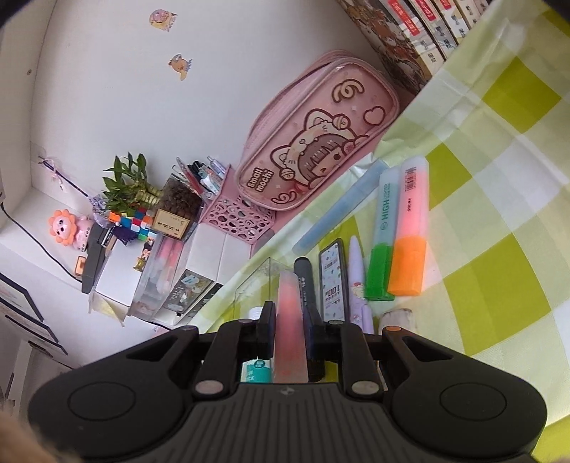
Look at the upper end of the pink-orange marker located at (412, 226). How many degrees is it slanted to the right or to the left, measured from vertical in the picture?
5° to the right.
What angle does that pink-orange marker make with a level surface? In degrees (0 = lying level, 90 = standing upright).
0°.
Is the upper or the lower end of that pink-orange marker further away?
The upper end.
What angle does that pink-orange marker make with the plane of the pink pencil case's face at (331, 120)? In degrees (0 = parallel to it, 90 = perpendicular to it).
59°.
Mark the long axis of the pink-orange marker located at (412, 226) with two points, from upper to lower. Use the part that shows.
(415, 156) and (403, 296)
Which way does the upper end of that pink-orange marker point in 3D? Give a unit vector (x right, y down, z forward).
(0.27, -0.89, 0.36)
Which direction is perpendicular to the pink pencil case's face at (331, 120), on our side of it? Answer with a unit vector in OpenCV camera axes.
(0.00, 0.65, -0.76)
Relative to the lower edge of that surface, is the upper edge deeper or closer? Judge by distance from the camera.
Closer.
